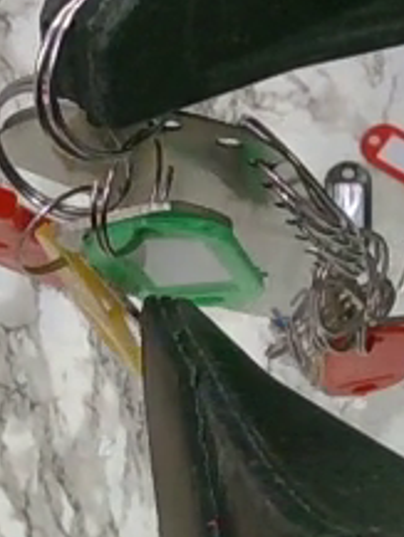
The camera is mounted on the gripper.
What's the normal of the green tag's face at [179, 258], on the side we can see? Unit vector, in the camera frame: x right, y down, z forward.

x=0.39, y=0.71, z=-0.59

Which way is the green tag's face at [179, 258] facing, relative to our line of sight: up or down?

down

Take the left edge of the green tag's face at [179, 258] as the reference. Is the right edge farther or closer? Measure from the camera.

farther

